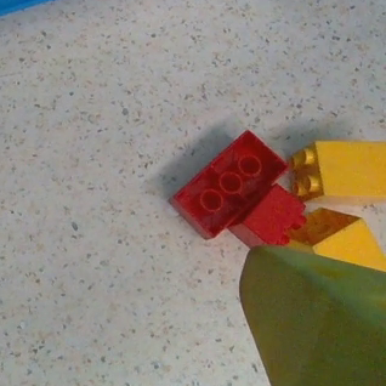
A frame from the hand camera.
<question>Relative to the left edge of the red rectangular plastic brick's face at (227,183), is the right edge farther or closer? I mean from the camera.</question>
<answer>farther</answer>
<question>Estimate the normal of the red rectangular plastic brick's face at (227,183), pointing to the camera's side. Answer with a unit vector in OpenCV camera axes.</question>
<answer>(0.20, -0.17, -0.97)</answer>
